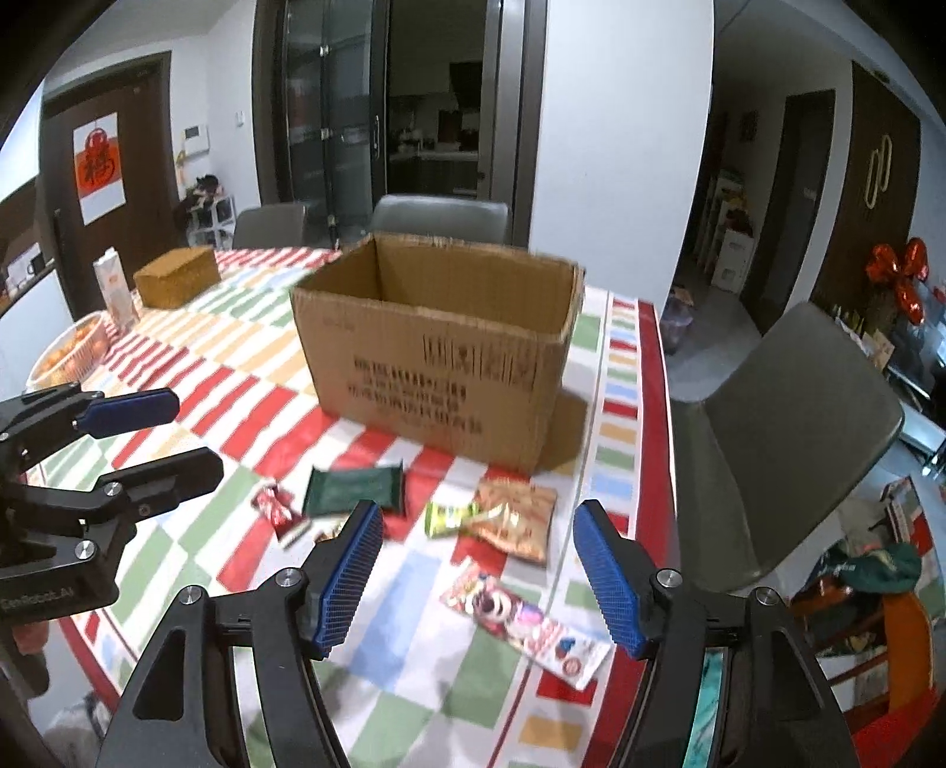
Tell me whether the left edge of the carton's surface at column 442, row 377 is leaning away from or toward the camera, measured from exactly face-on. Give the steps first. Normal (right, down, forward): x=-0.35, y=0.62, z=-0.70
Result: Away.
